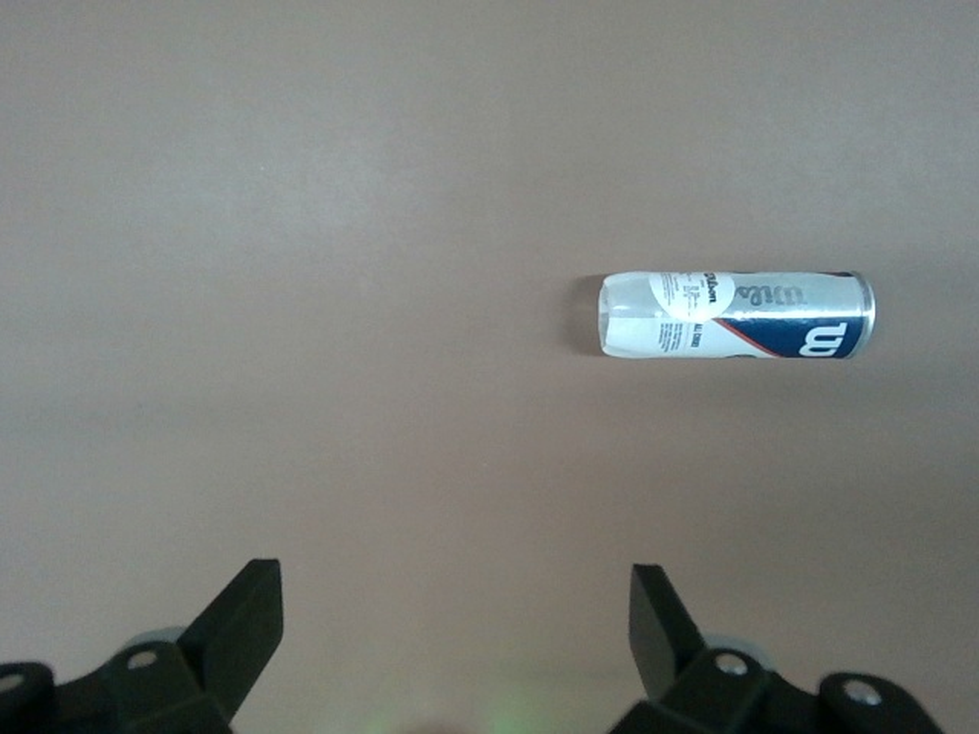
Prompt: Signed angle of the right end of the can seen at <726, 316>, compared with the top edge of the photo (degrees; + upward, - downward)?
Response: 0

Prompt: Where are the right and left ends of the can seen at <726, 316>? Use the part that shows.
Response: <874, 317> and <598, 315>

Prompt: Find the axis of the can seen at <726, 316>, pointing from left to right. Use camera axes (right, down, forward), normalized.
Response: (1.00, 0.01, -0.05)

